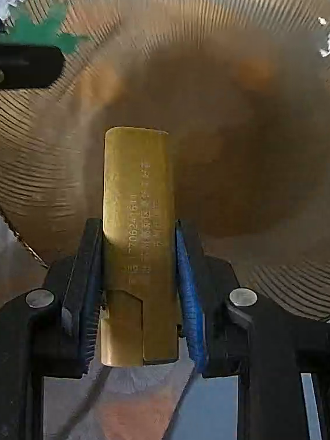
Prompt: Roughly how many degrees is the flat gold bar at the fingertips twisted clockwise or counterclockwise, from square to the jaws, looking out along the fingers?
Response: 2° counterclockwise

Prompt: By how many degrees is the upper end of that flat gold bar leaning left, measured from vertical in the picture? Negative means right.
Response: 1

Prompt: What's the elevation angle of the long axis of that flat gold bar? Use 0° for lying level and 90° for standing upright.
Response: 3°

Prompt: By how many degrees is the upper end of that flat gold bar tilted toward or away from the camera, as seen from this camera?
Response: 13° away from the camera

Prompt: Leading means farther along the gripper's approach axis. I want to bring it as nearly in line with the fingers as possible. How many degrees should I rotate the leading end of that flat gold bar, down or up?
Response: turn it 46° down

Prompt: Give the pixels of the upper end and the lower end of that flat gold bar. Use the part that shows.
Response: (135, 126) and (140, 367)

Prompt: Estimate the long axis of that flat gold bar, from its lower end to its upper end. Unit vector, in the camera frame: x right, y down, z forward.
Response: [-0.05, -0.96, 0.27]

